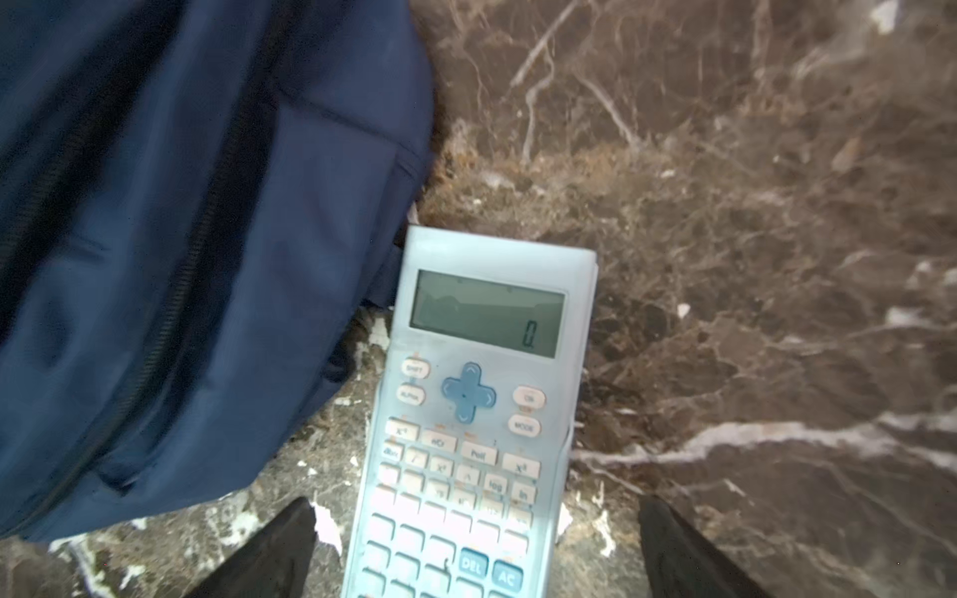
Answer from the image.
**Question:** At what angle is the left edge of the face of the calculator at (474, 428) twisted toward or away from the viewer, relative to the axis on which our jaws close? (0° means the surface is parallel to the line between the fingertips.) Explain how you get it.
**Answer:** Normal (right, down, forward): x=-0.22, y=-0.07, z=-0.97
Line between the fingertips: x=1.00, y=0.00, z=0.02
Result: Away by 14°.

